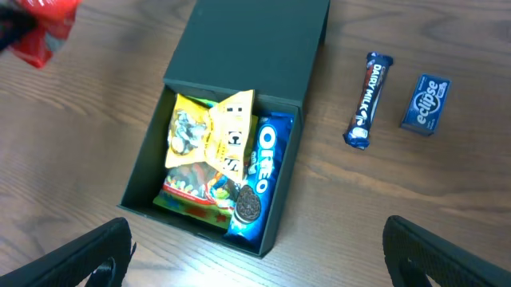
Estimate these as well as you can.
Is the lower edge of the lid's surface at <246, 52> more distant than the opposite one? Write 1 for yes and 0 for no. 0
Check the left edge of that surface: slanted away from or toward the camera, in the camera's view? away from the camera
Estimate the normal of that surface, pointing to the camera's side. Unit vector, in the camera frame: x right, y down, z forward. (-0.20, -0.31, -0.93)
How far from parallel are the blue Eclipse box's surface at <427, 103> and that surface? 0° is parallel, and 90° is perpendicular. 4°
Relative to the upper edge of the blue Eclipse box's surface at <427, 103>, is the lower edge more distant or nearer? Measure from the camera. nearer
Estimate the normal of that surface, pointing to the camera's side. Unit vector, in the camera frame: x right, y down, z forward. (-0.22, -0.25, -0.94)
